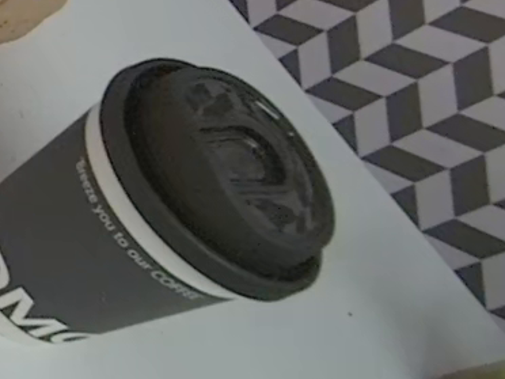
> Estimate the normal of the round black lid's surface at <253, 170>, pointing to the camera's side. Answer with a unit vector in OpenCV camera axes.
(0.72, -0.43, -0.55)
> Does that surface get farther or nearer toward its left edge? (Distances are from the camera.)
Nearer
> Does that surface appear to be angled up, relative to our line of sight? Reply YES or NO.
YES
